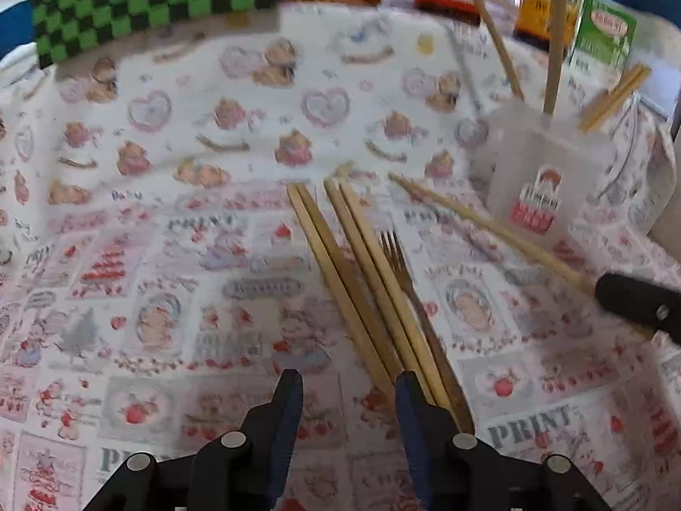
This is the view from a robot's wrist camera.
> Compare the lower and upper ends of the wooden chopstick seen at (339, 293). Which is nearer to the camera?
the lower end
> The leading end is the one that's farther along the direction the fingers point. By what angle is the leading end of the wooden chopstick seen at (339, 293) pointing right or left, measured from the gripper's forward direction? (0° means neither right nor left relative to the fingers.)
24° left
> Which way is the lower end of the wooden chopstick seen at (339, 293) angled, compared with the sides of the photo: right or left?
right
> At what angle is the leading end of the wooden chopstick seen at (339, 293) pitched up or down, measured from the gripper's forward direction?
34° up
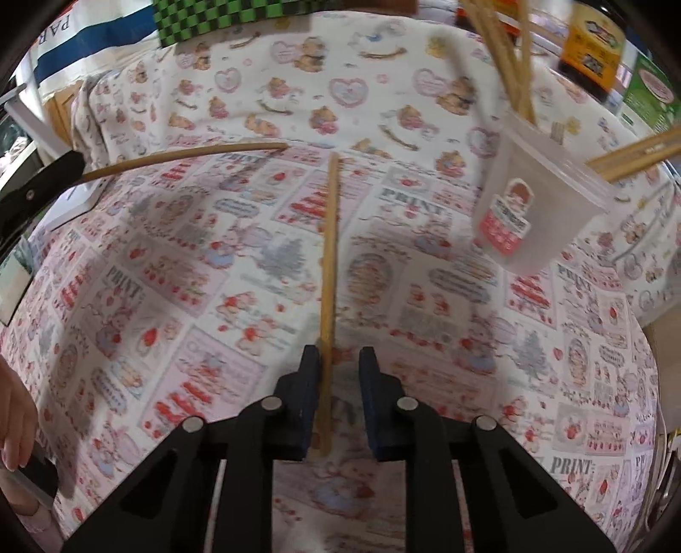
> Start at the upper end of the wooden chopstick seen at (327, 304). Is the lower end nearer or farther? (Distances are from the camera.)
nearer
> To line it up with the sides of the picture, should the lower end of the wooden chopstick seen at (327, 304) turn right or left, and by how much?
turn it 2° right
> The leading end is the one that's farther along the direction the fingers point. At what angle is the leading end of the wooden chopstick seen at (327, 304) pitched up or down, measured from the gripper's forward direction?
44° up
